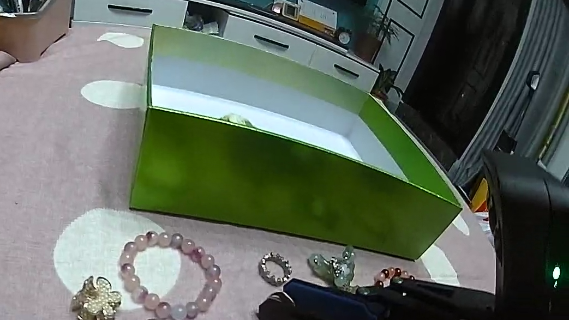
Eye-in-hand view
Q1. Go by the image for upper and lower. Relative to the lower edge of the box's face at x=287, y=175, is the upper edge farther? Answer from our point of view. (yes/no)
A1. No.

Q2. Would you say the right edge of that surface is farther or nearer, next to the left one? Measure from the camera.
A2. Farther.

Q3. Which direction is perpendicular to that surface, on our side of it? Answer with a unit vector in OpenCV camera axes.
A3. (0.26, 0.59, -0.77)

